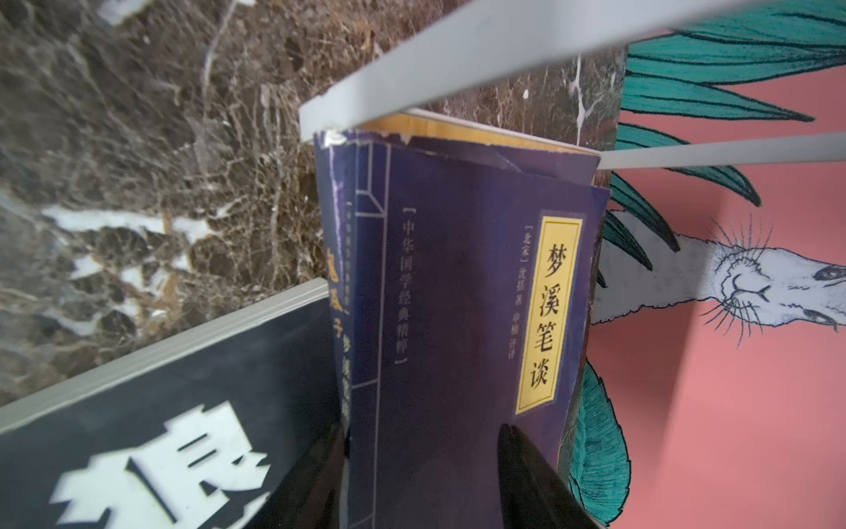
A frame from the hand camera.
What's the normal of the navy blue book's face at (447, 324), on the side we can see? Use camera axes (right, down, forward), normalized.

[0.56, 0.16, -0.81]

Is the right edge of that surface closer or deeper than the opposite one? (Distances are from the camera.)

deeper

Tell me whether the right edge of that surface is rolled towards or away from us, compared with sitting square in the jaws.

away

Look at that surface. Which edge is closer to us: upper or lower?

upper

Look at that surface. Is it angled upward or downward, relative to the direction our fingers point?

up

